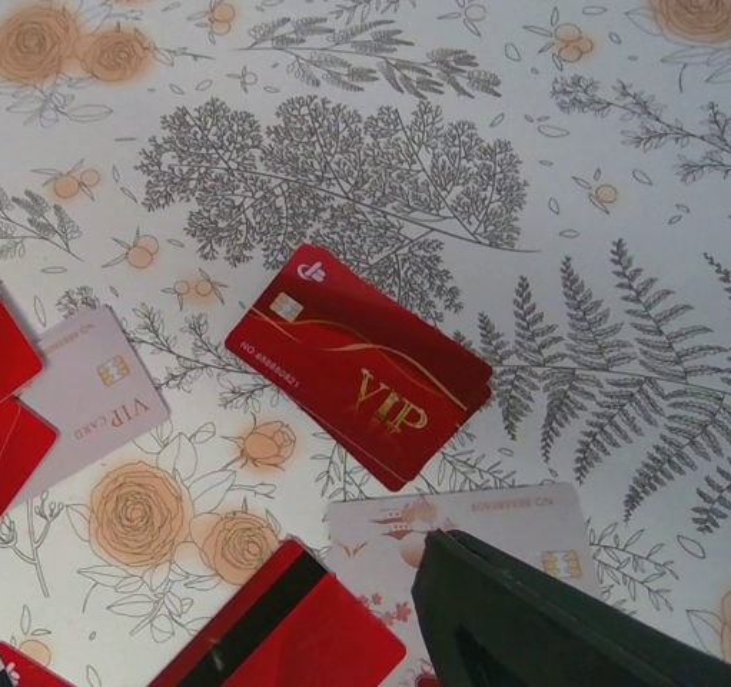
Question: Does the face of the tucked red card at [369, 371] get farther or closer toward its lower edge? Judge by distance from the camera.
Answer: Closer

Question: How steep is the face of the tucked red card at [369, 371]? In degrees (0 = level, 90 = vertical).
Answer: 1°

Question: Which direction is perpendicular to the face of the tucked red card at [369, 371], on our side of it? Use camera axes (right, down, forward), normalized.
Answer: [0.21, -0.21, -0.96]

